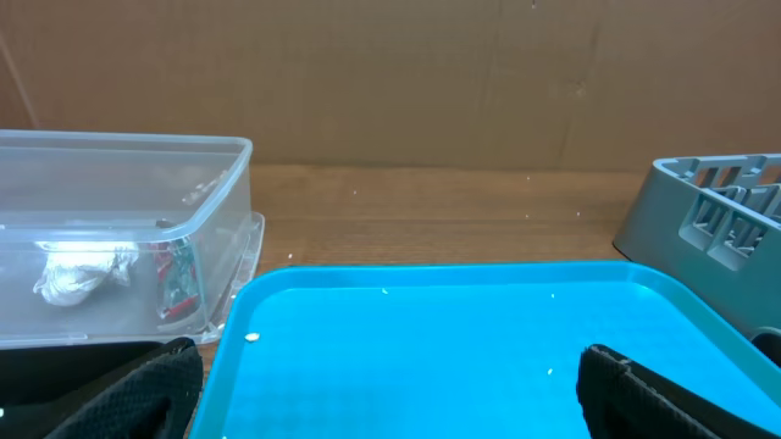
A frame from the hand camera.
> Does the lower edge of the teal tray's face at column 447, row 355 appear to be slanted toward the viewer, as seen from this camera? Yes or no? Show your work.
Normal (right, down, forward): [0.06, -0.86, -0.51]
Result: yes
